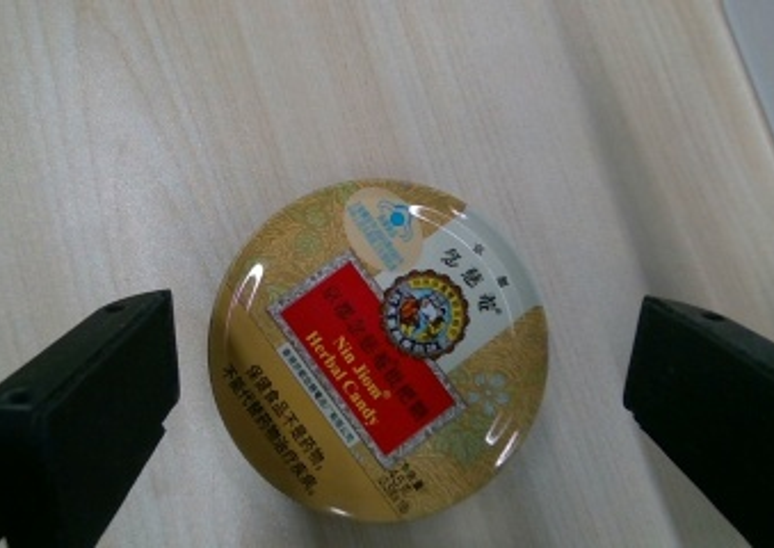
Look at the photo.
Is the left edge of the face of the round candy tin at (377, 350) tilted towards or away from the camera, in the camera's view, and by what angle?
5° towards the camera

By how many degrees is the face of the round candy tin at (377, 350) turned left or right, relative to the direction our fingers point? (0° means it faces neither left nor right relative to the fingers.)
2° right

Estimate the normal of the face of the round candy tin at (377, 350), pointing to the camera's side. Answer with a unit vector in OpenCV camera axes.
(0.11, -0.06, -0.99)

